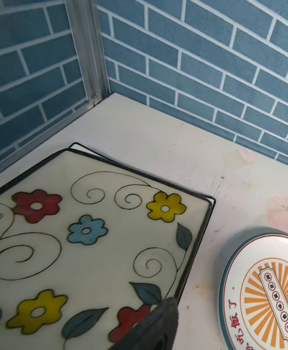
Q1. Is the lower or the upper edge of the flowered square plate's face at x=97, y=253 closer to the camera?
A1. the lower edge

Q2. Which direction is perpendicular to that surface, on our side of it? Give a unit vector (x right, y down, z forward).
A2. (0.01, -0.66, -0.75)

